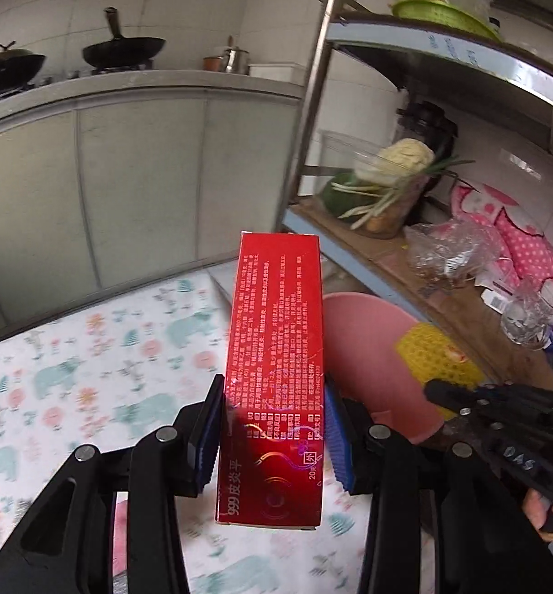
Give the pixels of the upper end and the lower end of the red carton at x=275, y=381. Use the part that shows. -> x=282, y=233 and x=266, y=527
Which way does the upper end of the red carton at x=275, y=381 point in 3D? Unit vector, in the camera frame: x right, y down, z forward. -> [0.05, -0.87, 0.49]
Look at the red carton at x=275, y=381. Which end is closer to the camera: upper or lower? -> Lower.
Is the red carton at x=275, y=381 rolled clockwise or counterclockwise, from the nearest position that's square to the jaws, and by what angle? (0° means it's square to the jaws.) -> 4° clockwise.
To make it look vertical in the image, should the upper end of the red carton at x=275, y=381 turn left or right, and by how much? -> Turn it 3° left.
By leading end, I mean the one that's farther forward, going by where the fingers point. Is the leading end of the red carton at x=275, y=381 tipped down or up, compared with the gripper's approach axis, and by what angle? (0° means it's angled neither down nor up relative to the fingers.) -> 48° up.
